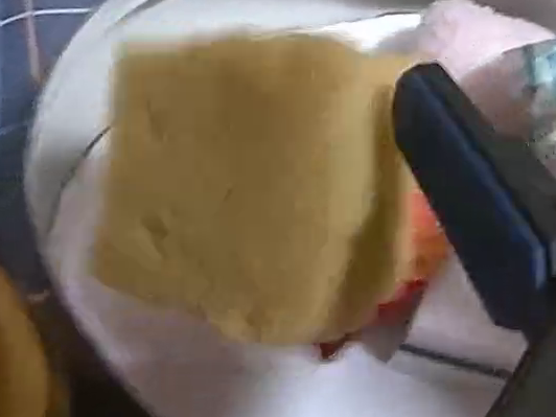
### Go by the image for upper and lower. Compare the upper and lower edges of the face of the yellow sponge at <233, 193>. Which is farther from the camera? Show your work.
Normal (right, down, forward): (-0.30, 0.21, -0.93)
Result: Lower

